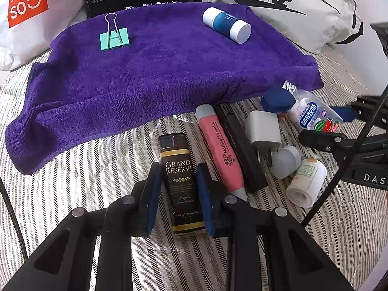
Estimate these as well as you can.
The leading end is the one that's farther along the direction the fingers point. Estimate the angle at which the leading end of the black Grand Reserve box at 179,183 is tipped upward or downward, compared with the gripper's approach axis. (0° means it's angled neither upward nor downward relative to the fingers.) 45 deg upward.
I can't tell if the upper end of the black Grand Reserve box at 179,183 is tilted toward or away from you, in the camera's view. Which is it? Away from me.
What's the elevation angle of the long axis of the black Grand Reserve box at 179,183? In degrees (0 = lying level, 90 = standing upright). 0 deg.
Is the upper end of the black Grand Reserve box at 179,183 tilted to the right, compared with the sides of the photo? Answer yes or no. No.
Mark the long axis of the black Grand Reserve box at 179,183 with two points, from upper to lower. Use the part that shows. 172,133 and 188,232
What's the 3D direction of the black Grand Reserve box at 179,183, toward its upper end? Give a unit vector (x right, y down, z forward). (-0.19, -0.91, 0.37)
